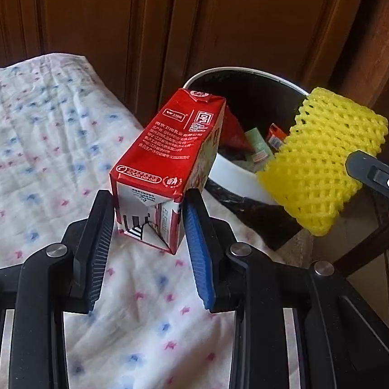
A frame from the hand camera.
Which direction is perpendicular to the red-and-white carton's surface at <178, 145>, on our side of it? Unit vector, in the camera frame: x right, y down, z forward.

[0.13, -0.58, -0.80]

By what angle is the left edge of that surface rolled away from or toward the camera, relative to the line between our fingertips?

0°.

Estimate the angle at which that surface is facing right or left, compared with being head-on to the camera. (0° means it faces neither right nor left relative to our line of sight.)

Right by 7°.

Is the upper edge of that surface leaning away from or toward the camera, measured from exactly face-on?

Away from the camera.

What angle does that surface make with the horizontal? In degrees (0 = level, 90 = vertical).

4°.

